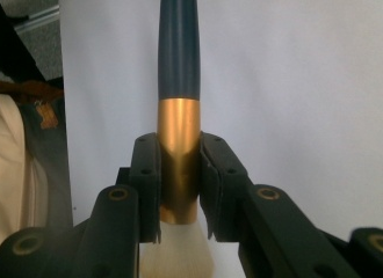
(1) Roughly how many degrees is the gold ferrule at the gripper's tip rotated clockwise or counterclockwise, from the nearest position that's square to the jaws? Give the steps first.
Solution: Ends: upper <179, 99>; lower <180, 224>
Axis, lower to upper (right, down, forward): x=-0.01, y=-1.00, z=-0.03
Fingers: x=-0.14, y=-0.31, z=0.94
Result: CCW by 1°
